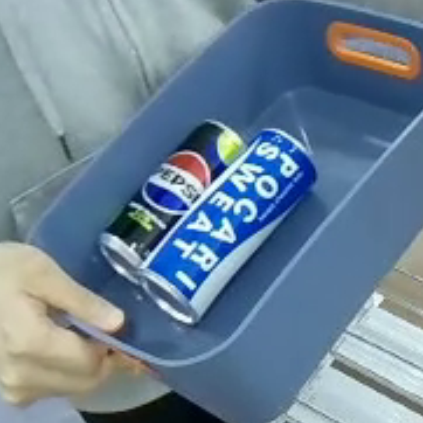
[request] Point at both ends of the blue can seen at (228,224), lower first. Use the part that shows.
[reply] (160,308) and (298,142)
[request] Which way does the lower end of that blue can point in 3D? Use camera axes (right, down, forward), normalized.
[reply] (-0.61, 0.71, -0.35)
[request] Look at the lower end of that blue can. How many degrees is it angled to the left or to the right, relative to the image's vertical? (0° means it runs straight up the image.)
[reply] 40° left.
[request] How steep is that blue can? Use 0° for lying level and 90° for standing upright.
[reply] 4°.
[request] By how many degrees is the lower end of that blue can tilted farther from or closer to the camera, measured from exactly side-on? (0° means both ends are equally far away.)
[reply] 21° closer.
